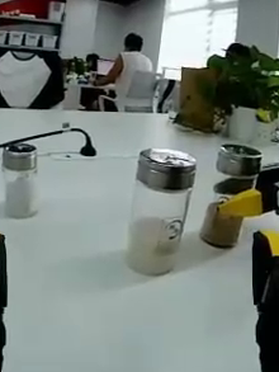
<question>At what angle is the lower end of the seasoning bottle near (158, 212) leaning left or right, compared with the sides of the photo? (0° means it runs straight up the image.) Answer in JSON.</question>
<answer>{"direction": "left", "degrees": 10}</answer>
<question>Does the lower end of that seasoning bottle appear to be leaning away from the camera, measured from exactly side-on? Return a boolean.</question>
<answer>True</answer>
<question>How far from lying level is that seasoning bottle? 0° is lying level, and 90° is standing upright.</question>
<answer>89°.</answer>
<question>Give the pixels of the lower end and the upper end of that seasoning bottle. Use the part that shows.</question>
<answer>(146, 274) and (168, 149)</answer>
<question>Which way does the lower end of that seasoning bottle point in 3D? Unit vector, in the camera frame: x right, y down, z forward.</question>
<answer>x=-0.12, y=0.92, z=0.38</answer>
